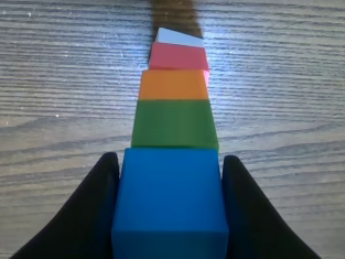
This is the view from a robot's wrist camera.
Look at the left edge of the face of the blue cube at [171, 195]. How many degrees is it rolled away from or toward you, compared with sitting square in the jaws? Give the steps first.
Normal (right, down, forward): x=-0.01, y=-0.72, z=-0.70
Line between the fingertips: x=1.00, y=0.02, z=0.01
Result: 2 degrees away.

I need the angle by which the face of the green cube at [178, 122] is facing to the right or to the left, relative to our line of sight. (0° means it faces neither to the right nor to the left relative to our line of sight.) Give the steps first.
Normal (right, down, forward): x=0.01, y=-0.82, z=-0.57
Result: 2 degrees right.

